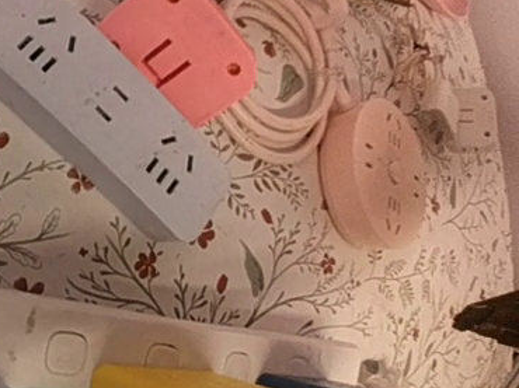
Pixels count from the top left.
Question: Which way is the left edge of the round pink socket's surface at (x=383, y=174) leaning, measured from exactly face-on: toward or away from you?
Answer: toward

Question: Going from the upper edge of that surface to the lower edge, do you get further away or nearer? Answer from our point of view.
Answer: nearer

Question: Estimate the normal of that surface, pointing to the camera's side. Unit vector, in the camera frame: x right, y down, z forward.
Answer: [0.70, -0.12, -0.71]

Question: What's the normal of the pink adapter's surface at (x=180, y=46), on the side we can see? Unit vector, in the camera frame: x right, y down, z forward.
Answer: [-0.03, 0.50, -0.86]

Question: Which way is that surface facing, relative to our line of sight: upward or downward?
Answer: down

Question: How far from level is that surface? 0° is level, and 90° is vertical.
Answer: 58 degrees

